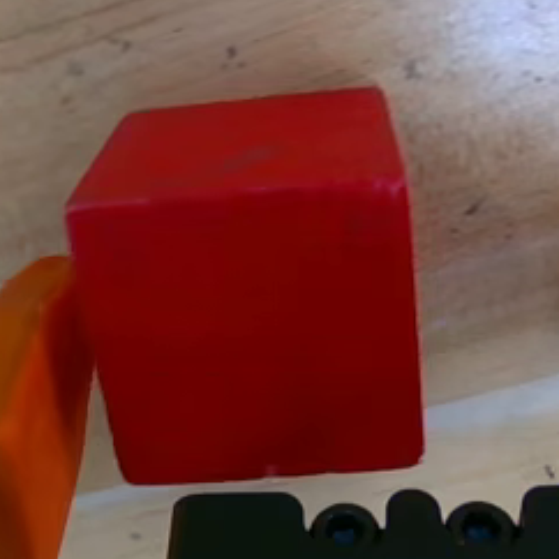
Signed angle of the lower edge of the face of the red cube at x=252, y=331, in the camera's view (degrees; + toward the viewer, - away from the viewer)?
-31

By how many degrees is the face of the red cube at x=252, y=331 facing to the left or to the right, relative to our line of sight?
4° to the left

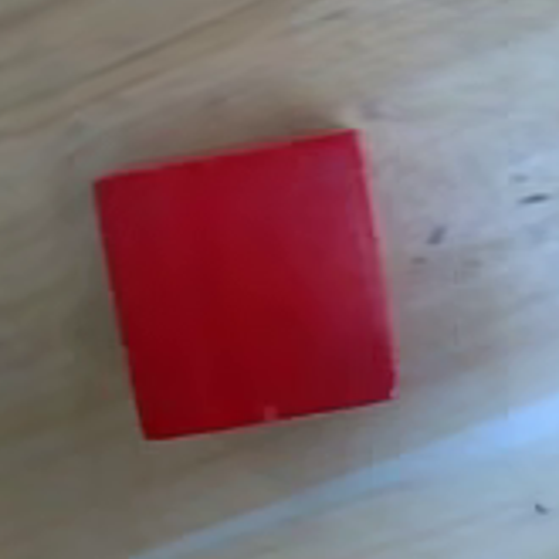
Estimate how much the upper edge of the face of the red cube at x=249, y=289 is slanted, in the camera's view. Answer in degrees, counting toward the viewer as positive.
8

